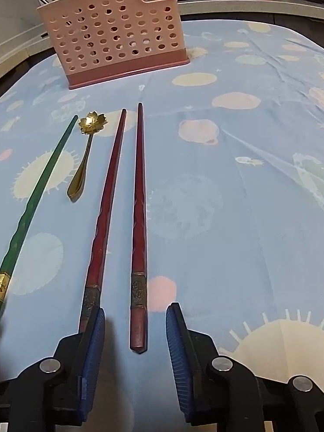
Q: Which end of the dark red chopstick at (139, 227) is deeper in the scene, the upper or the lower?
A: Upper
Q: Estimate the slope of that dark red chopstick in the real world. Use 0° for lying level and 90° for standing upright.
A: 1°
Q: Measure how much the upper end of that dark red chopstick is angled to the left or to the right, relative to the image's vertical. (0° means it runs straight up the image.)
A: 0°
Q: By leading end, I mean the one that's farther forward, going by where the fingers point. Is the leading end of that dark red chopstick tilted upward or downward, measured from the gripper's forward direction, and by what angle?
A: Up by 40°
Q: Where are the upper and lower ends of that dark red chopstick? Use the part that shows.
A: (140, 103) and (138, 353)
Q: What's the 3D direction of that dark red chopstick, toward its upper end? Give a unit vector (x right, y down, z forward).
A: [-0.05, -0.74, 0.67]
